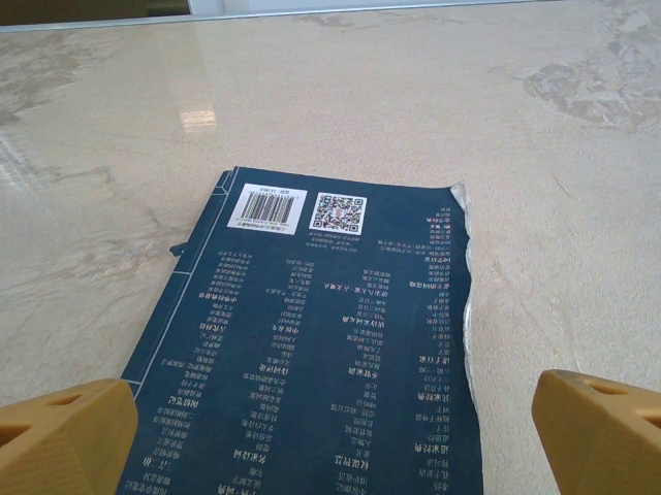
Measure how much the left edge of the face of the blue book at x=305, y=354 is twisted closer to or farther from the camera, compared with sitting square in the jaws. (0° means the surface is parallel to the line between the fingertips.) 0°
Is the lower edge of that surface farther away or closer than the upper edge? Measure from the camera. Closer
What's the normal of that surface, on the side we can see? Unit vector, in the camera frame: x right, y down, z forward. x=0.00, y=-0.58, z=-0.81
